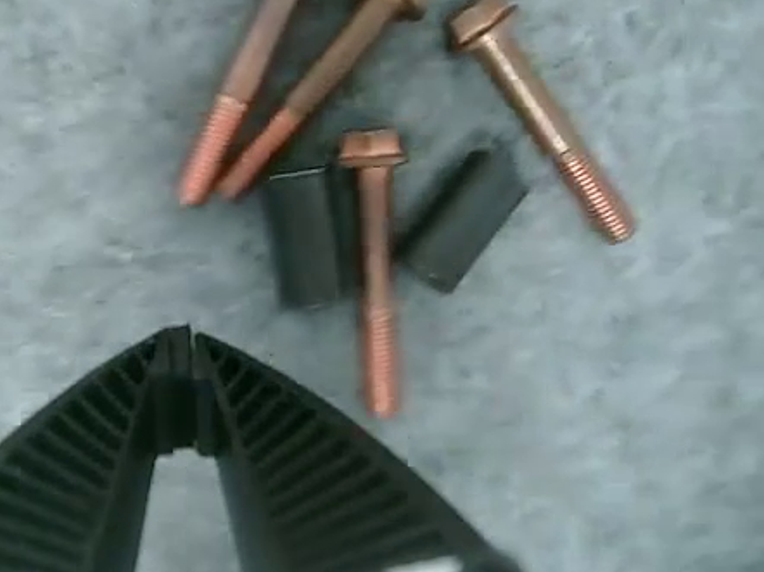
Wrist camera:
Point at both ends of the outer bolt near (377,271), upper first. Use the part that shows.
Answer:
(373,131) and (382,415)
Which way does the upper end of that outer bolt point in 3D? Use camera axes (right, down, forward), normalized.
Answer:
(-0.02, -0.97, -0.23)
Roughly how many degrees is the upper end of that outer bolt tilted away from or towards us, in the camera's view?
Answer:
Towards us by 13 deg.
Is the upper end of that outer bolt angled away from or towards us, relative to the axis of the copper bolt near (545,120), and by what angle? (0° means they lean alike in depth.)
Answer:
Away from us by 6 deg.
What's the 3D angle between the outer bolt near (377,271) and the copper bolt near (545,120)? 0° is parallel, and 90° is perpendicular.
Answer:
35 deg.
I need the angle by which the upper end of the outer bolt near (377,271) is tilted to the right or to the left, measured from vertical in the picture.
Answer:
To the left by 2 deg.
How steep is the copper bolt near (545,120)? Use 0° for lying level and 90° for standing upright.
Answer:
6 deg.
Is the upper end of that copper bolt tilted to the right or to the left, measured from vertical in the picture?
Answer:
To the left.
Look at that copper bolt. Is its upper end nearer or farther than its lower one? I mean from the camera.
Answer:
Nearer.
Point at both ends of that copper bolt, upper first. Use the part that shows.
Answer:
(465,5) and (628,239)
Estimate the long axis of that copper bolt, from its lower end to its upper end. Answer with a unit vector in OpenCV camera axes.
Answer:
(-0.57, -0.75, -0.33)
